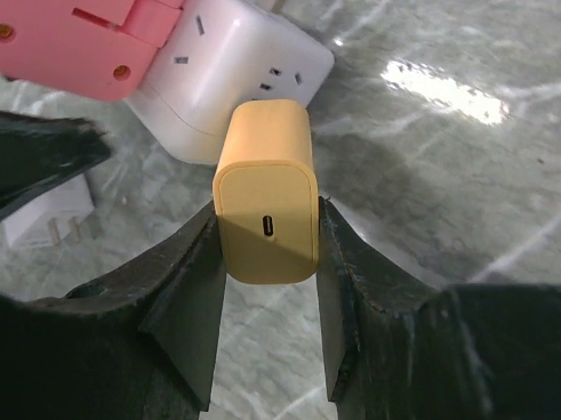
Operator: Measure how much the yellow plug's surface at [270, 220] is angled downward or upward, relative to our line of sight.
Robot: Down by 35 deg
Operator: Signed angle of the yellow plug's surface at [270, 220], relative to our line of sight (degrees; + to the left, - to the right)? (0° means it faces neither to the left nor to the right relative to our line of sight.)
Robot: 4
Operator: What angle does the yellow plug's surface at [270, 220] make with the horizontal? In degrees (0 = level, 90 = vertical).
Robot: 42 deg
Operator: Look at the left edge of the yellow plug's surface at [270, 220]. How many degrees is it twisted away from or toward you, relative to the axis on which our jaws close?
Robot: Away by 1 deg
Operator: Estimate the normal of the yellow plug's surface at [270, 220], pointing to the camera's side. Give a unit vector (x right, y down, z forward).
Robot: (-0.04, 0.55, -0.84)
